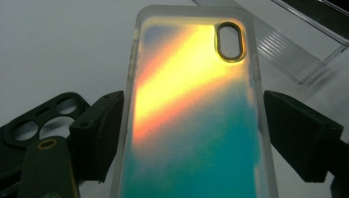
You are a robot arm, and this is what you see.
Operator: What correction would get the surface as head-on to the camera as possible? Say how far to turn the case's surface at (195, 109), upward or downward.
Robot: Turn it 15 degrees downward
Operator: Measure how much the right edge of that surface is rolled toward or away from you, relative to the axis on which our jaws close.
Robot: 3 degrees toward me
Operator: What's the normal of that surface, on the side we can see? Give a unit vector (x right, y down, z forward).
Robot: x=-0.06, y=-0.32, z=-0.95
